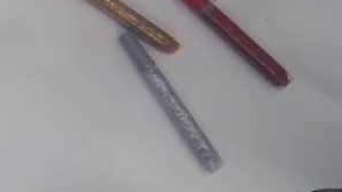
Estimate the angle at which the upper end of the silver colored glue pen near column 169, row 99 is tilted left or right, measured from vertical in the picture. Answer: 34° left
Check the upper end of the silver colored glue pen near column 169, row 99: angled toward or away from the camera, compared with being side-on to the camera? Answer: Toward
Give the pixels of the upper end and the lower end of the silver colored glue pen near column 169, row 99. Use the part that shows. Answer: column 124, row 33 and column 217, row 170
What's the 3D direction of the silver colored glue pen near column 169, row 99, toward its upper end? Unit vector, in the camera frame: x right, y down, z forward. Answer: (-0.53, -0.83, -0.17)
